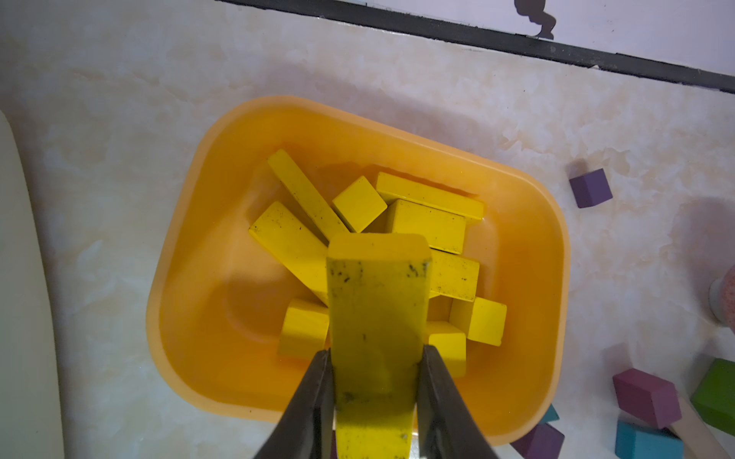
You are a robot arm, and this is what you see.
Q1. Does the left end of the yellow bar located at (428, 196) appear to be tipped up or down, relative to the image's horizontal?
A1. up

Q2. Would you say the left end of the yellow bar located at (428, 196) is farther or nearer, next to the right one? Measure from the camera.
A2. nearer

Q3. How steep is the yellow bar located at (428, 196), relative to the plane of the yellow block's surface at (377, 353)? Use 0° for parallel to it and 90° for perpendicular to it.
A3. 4°

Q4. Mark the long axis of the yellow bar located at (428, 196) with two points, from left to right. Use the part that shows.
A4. (376, 182) and (484, 211)

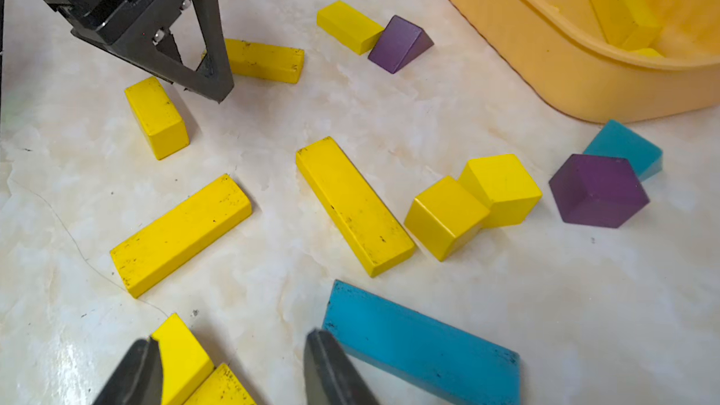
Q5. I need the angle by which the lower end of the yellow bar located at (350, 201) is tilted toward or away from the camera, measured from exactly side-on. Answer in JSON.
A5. {"direction": "toward", "degrees": 23}

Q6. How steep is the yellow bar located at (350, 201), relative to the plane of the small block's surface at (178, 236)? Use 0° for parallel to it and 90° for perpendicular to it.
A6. 0°

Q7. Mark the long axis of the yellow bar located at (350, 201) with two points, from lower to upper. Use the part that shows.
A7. (396, 265) and (308, 143)

